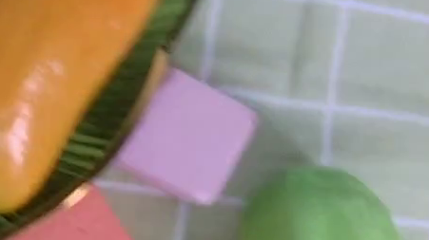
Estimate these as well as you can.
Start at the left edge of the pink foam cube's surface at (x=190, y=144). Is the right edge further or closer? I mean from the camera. further
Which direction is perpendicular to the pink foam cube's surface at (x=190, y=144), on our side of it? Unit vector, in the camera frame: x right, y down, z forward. [0.29, -0.05, -0.96]
